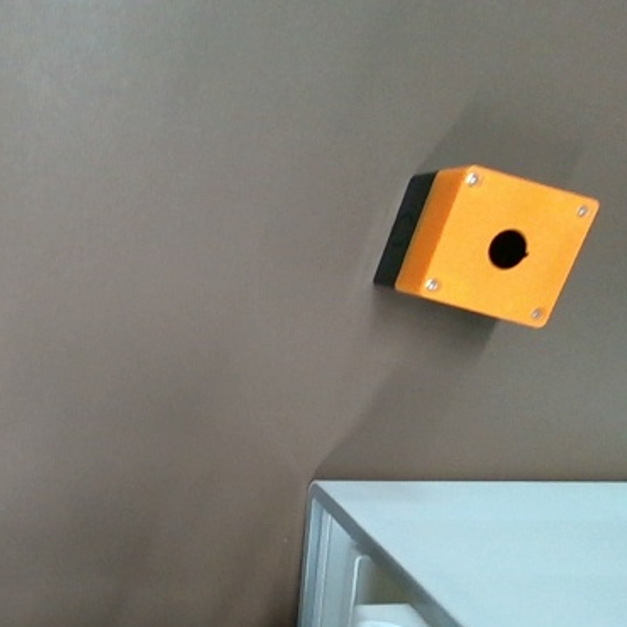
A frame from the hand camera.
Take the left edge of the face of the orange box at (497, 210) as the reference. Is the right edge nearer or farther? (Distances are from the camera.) farther
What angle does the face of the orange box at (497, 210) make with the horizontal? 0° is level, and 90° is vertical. 1°
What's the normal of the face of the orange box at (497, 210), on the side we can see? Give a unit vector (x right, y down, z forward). [0.31, 0.14, -0.94]
